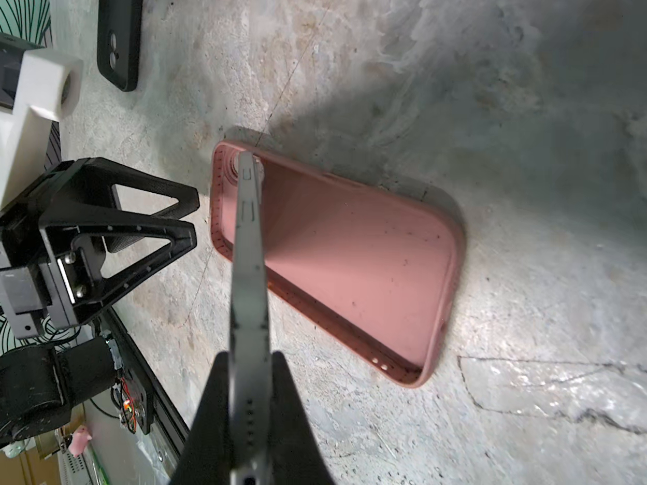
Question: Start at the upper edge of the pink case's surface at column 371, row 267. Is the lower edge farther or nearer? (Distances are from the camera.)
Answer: Farther.

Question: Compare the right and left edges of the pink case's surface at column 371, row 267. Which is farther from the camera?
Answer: The left edge.

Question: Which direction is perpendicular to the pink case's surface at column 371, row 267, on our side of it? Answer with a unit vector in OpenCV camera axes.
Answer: (-0.61, 0.27, -0.74)

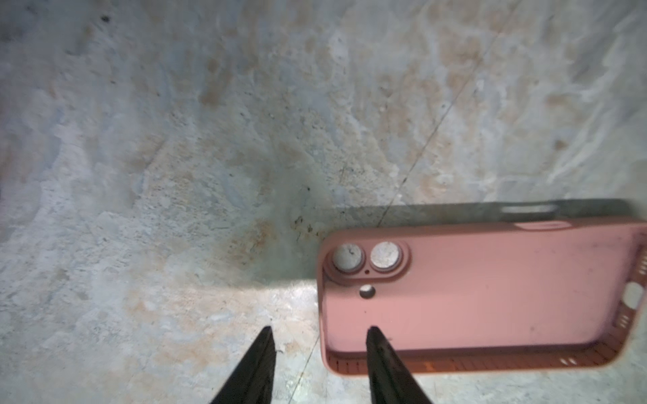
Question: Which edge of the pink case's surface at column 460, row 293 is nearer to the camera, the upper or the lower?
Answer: The upper edge.

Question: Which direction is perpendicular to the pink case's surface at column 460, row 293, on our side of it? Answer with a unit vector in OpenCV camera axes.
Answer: (0.02, 0.24, -0.97)

